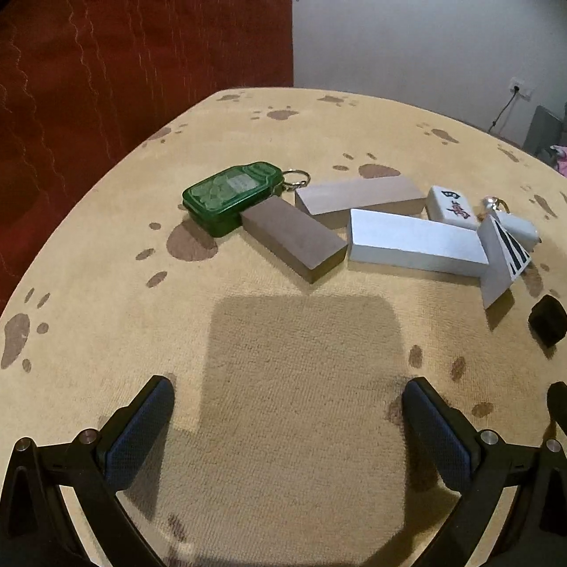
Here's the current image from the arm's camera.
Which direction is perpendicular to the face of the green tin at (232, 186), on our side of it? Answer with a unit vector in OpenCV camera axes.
x=0.00, y=-0.57, z=-0.82

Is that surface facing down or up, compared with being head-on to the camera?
up

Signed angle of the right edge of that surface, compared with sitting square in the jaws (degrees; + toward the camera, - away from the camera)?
0

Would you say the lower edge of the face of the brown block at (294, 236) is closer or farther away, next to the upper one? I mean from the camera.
closer

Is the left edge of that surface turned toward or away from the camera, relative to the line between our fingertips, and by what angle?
2° away

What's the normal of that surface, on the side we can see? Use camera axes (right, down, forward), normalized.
x=-0.04, y=-0.56, z=-0.82

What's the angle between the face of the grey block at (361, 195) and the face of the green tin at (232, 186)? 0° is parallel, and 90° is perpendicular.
1°

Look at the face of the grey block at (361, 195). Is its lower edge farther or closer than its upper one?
closer

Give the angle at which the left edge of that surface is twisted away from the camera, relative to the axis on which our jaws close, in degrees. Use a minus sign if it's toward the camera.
1

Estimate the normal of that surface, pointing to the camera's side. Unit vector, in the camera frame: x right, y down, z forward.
x=-0.02, y=-0.58, z=-0.82

